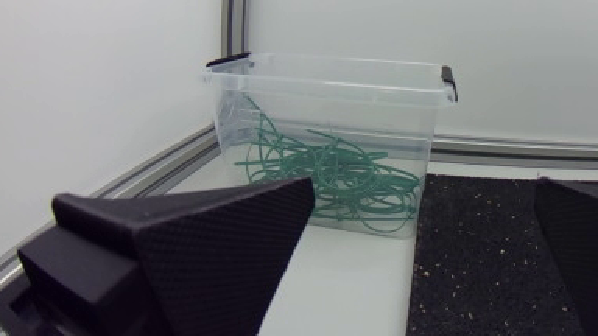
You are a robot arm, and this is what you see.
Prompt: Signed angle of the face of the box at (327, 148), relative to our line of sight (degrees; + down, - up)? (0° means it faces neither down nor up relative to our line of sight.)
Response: 28

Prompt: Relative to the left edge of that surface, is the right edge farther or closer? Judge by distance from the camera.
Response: Closer.

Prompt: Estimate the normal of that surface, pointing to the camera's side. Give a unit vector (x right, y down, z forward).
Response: x=-0.38, y=0.50, z=-0.78

